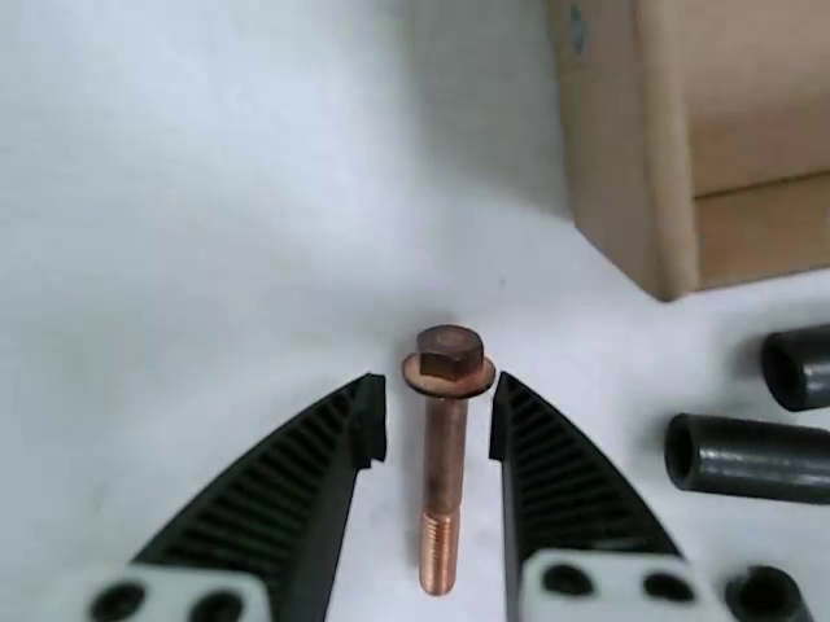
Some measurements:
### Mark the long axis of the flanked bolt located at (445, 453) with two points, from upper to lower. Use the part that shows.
(452, 325) and (437, 595)

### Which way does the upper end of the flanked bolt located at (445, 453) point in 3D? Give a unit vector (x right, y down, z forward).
[0.01, -0.82, -0.58]

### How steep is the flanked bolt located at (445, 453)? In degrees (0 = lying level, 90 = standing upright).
17°.

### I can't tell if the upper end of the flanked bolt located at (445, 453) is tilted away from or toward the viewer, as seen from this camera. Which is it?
Toward the viewer.

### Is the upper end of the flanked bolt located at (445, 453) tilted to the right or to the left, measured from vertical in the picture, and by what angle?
To the right by 3°.

